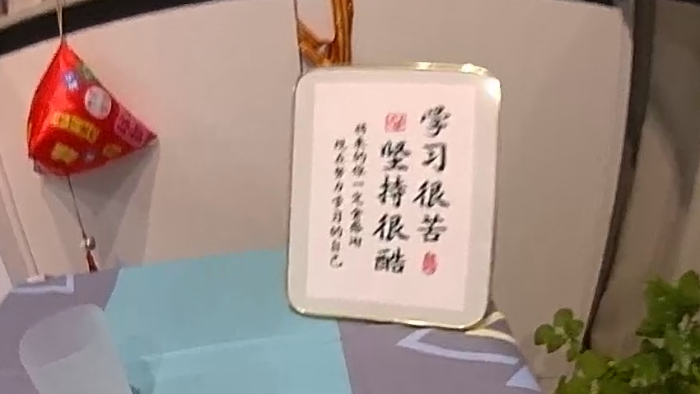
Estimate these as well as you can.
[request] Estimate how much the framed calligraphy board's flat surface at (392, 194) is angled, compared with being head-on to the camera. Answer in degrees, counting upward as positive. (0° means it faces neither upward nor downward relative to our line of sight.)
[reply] 4
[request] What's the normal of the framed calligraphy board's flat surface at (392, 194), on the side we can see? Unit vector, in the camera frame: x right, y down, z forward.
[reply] (-0.21, -0.06, -0.98)
